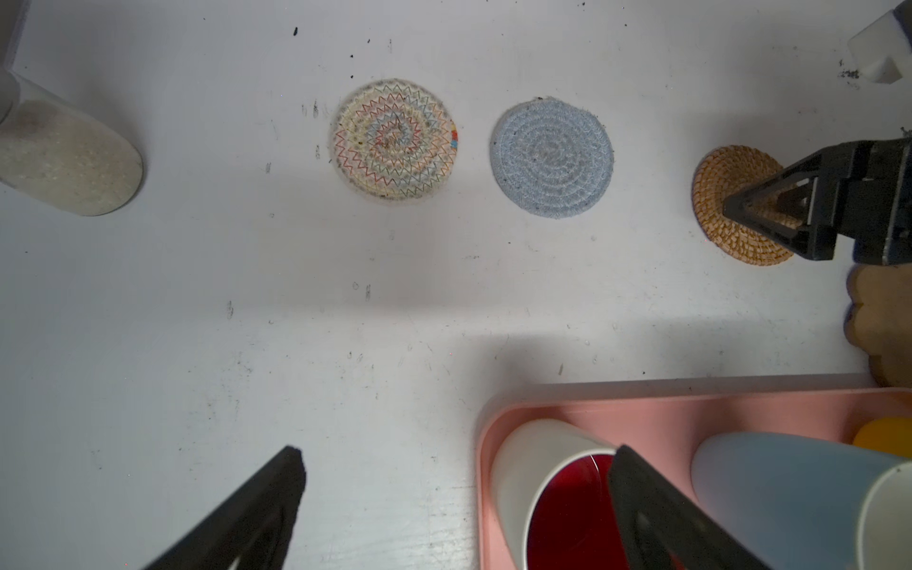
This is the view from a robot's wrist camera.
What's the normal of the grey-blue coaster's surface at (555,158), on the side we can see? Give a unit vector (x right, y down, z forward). (0.10, -0.18, -0.98)
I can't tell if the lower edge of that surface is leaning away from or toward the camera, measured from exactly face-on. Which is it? toward
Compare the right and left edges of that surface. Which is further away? right
